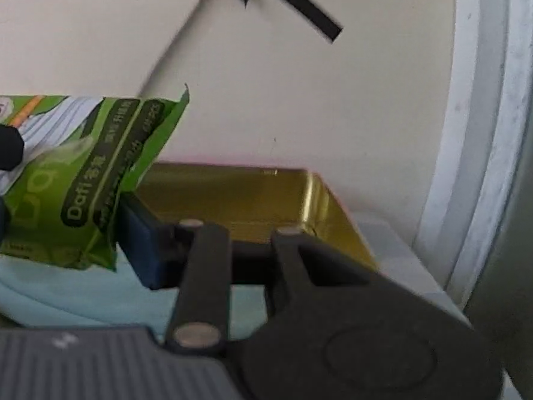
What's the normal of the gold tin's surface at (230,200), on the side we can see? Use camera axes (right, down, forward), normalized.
x=0.11, y=0.37, z=-0.92
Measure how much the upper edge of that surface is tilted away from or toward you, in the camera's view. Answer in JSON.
{"direction": "toward", "degrees": 22}
